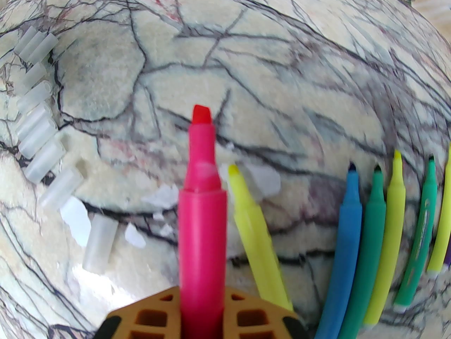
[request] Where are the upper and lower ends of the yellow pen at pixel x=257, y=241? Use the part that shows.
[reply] x=231, y=165 and x=280, y=315
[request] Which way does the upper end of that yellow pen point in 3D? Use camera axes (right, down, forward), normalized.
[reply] x=-0.32, y=-0.92, z=0.23
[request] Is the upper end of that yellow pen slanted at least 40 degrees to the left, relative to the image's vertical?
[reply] no
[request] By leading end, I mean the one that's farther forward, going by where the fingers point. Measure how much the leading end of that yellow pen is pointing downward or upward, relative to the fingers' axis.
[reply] 45 degrees up
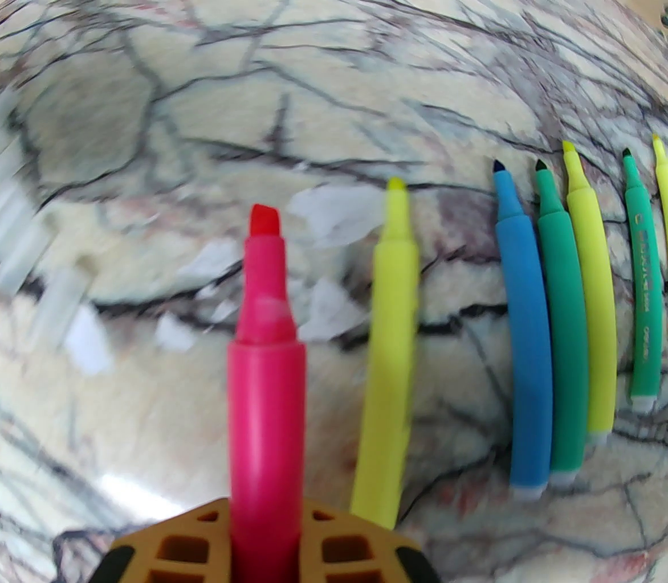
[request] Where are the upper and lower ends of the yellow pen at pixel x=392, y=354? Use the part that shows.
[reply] x=395, y=178 and x=368, y=527
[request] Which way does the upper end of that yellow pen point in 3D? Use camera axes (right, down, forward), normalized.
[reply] x=0.07, y=-0.97, z=0.21
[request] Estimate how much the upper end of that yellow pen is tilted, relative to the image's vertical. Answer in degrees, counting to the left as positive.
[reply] -4
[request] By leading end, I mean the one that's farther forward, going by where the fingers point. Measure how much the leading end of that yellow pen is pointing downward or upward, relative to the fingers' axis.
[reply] 52 degrees up
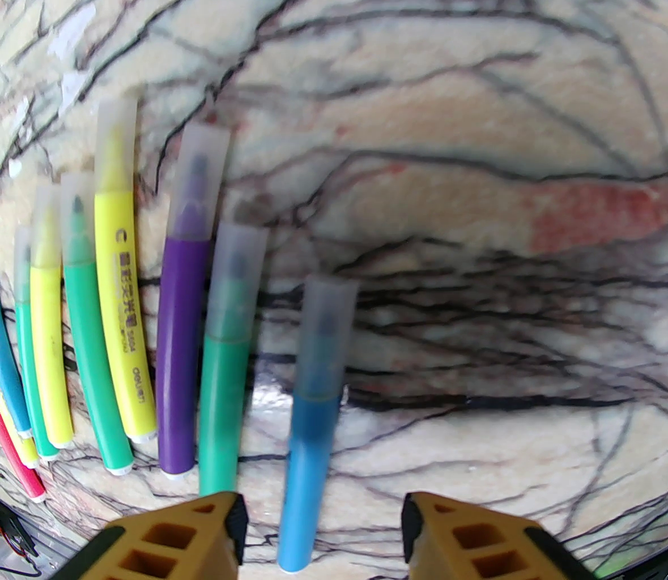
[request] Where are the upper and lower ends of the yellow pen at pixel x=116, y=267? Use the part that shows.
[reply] x=119, y=92 and x=146, y=441
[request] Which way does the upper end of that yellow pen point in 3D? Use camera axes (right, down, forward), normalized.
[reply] x=-0.03, y=-0.99, z=-0.15
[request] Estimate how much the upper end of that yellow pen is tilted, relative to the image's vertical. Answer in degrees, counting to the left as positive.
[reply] 4
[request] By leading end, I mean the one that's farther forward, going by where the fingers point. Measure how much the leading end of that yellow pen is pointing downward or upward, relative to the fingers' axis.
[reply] 72 degrees up
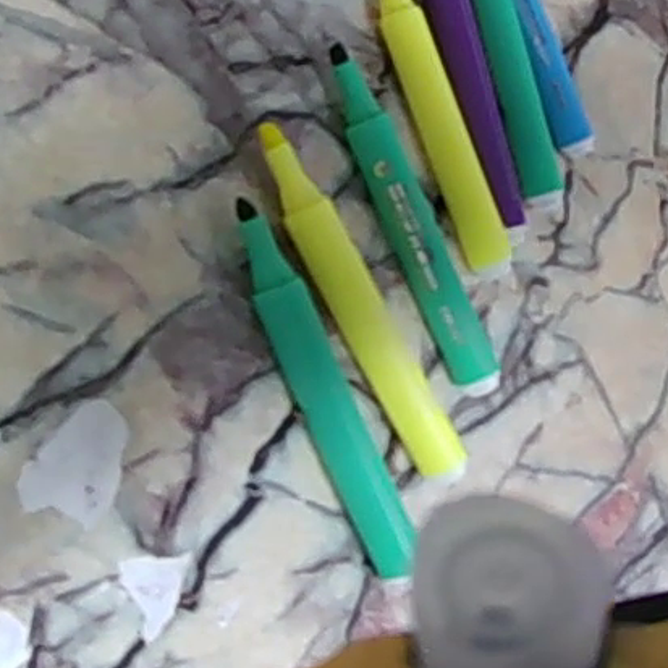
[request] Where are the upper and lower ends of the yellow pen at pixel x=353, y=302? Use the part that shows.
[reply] x=262, y=125 and x=448, y=475
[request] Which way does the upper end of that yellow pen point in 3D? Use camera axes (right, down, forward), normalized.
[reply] x=-0.46, y=-0.85, z=-0.25
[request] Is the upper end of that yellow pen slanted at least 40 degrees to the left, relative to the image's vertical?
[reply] no
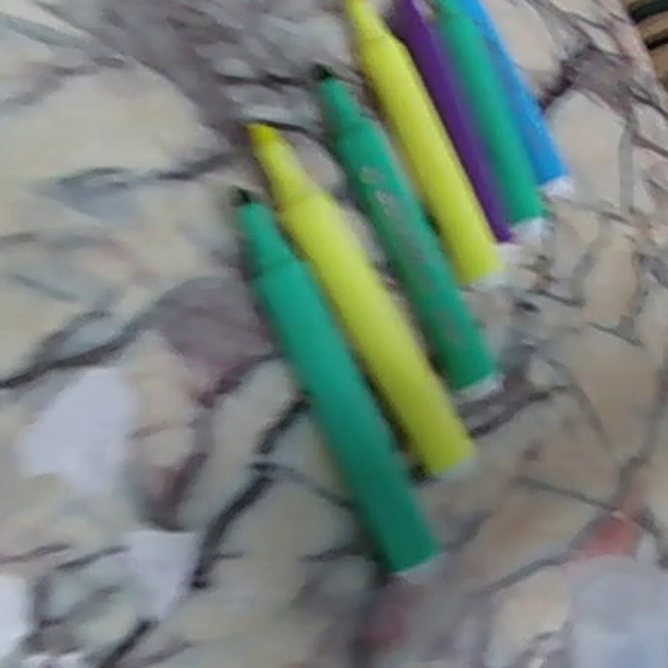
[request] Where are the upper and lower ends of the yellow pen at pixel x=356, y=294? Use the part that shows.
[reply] x=256, y=122 and x=456, y=468
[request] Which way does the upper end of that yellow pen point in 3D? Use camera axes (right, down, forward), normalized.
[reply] x=-0.50, y=-0.86, z=-0.13
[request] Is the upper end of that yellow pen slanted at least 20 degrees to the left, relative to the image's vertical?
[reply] yes
